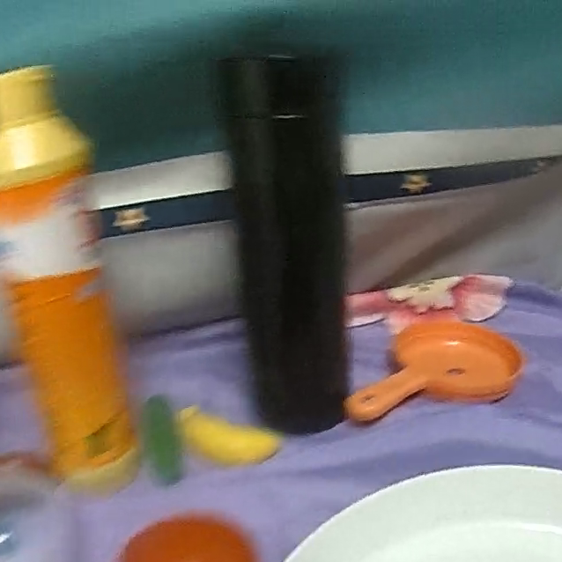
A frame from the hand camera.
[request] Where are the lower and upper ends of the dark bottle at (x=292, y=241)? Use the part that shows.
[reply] (x=306, y=432) and (x=278, y=54)
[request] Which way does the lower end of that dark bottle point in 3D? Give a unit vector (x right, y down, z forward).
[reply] [0.08, 0.92, 0.37]
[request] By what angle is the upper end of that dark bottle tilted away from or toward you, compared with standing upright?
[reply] away by 4 degrees
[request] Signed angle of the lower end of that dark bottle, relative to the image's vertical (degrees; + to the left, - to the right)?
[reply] -4
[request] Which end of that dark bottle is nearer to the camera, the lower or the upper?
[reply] upper
